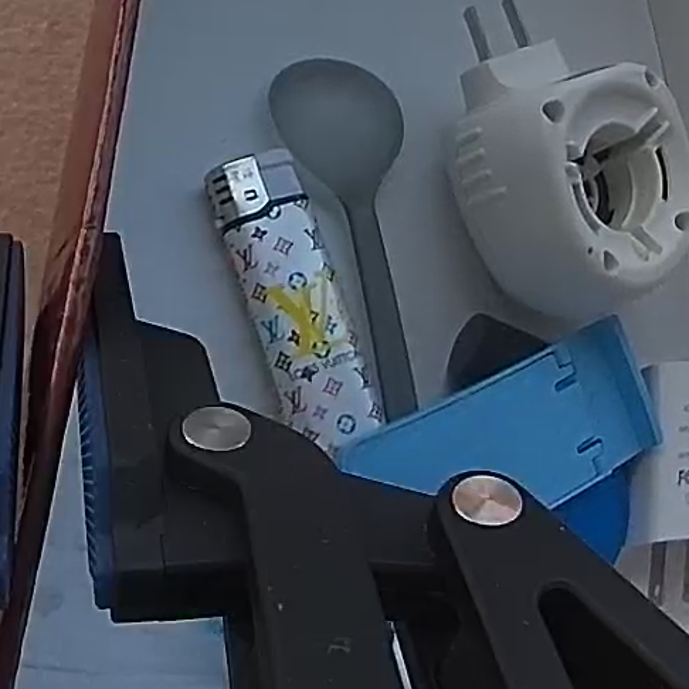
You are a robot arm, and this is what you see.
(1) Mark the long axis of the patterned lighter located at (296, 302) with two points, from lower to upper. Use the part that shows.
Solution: (341, 451) and (248, 152)
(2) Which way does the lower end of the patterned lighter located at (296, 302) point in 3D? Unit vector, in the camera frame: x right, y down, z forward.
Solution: [0.31, 0.94, -0.11]
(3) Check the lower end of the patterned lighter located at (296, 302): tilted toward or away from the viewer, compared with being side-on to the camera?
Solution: toward the viewer
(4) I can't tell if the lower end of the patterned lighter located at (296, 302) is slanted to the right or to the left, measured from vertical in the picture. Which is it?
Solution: to the right
